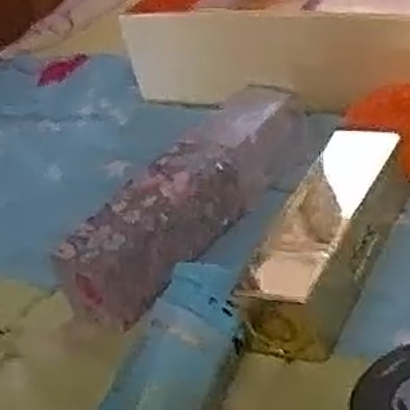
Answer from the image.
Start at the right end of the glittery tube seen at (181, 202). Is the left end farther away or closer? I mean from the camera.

Closer

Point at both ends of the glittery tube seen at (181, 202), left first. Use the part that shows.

(73, 308) and (295, 102)

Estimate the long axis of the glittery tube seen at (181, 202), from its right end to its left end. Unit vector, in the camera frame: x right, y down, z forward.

x=-0.64, y=0.59, z=-0.50

